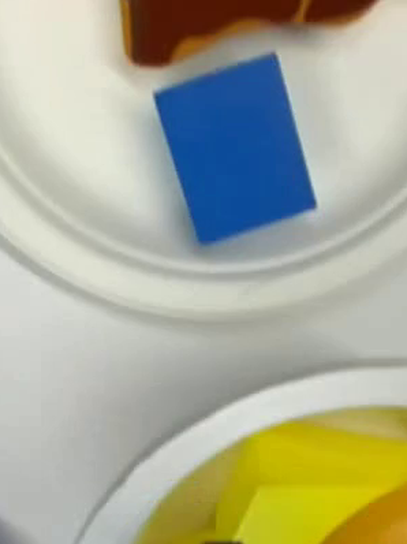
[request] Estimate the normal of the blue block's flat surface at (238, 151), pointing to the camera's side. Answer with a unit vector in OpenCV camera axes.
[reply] (0.02, 0.25, -0.97)
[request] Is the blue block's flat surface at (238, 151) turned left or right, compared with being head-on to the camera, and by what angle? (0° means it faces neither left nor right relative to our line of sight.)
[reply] 3 degrees right.
